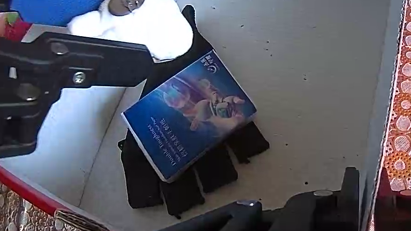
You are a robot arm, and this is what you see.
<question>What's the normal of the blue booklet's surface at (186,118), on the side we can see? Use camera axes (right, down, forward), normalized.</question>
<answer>[-0.12, -0.30, -0.95]</answer>
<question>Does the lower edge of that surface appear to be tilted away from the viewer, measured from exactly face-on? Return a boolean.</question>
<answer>false</answer>
